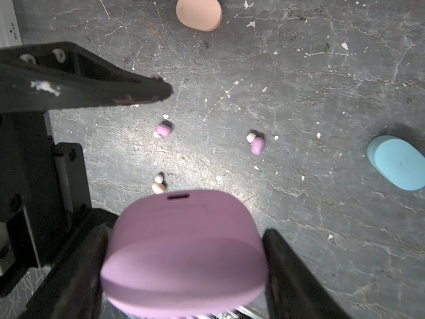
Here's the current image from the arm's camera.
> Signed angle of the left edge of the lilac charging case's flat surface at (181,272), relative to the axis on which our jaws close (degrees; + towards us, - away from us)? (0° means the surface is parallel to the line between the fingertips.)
1
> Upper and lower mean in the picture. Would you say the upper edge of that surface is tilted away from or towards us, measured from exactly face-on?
towards
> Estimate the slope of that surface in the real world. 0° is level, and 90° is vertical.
18°
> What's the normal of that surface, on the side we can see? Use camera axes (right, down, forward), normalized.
x=0.13, y=0.37, z=-0.92
